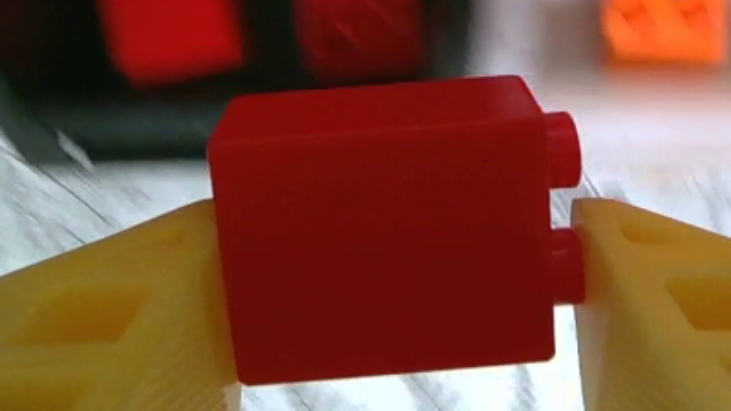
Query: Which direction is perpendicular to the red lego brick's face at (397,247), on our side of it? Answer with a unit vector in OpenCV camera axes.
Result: [0.02, 0.42, -0.91]
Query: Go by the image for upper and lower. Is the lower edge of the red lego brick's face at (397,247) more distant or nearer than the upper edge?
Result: more distant
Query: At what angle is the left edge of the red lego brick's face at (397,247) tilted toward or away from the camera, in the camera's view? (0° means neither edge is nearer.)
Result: toward by 4 deg
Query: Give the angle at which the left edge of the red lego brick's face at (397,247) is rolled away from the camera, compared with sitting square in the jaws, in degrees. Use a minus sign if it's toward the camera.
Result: -4
